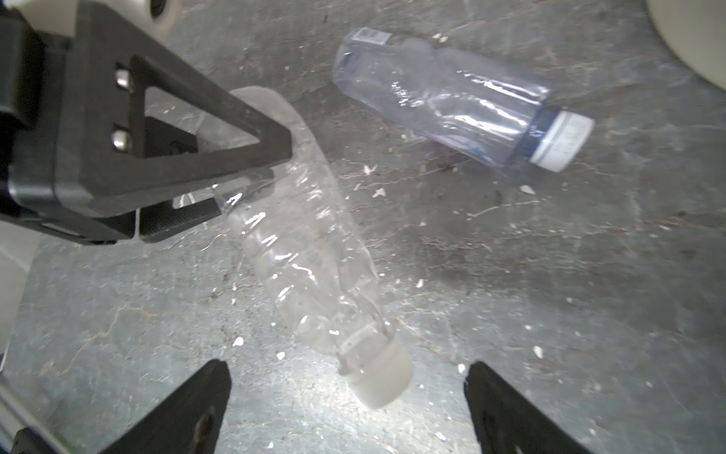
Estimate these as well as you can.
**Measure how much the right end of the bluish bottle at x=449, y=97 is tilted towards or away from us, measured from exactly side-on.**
towards by 16°

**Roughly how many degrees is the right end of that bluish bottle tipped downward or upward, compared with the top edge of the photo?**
down by 23°

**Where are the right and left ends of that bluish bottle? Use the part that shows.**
x=578, y=152 and x=337, y=48

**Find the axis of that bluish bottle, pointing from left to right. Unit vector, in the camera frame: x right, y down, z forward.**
(0.80, 0.53, -0.28)

